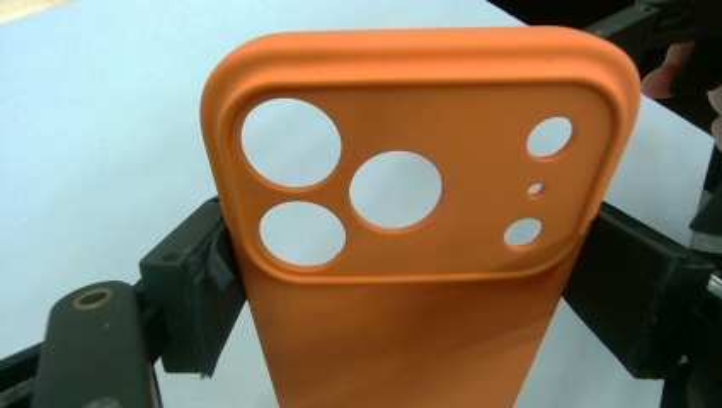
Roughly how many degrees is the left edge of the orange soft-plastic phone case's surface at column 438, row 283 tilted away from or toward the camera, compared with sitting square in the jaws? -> 0°.
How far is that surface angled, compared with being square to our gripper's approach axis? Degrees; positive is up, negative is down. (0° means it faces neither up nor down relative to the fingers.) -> -13
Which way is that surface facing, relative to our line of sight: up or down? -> Down.
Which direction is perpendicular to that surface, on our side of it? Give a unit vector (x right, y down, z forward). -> (0.00, 0.51, -0.86)
